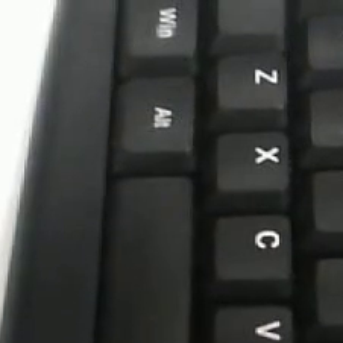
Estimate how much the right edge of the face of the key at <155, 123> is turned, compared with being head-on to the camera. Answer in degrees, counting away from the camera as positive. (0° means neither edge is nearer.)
-15
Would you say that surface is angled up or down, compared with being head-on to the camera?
up
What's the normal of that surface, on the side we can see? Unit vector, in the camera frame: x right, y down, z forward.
[-0.19, -0.53, -0.82]
